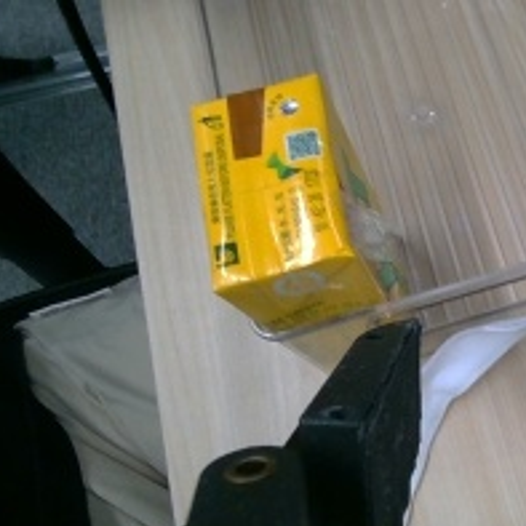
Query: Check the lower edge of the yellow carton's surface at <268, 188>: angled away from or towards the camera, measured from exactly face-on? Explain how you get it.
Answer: Normal (right, down, forward): x=-0.39, y=-0.37, z=-0.84
Result: Towards.
